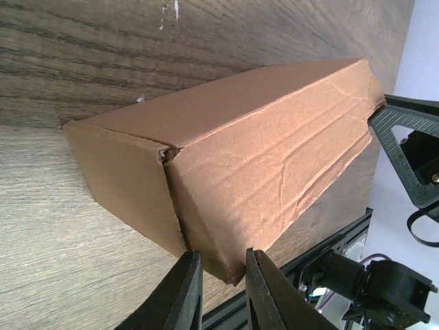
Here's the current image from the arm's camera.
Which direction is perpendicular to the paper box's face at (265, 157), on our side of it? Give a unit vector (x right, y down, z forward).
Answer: x=0.66, y=-0.05, z=-0.75
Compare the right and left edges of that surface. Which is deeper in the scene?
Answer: right
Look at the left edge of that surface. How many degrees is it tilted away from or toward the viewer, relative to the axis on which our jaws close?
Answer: toward by 42 degrees
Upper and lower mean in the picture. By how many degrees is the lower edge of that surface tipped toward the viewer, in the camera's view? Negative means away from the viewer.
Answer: 6
